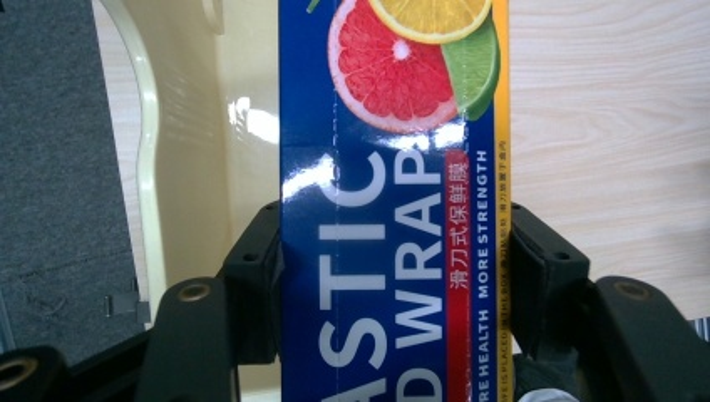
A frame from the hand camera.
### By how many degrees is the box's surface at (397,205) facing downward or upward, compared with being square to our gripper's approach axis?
Upward by 18 degrees

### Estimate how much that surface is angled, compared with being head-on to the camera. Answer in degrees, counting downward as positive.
0

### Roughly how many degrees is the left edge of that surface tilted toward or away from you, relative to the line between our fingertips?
Toward me by 2 degrees

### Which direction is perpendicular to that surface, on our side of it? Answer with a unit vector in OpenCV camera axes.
(0.03, -0.01, -1.00)

